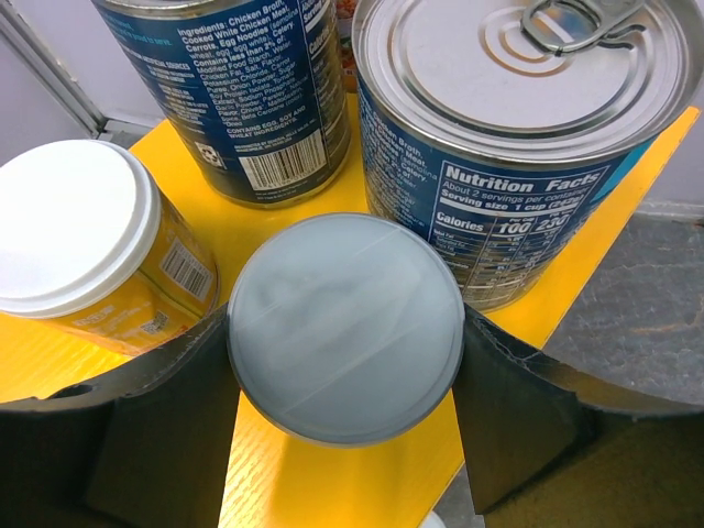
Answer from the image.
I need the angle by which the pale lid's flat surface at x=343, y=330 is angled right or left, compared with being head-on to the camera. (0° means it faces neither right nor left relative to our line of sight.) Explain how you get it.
Normal (right, down, forward): (-0.03, -0.30, -0.95)
Result: 3 deg left
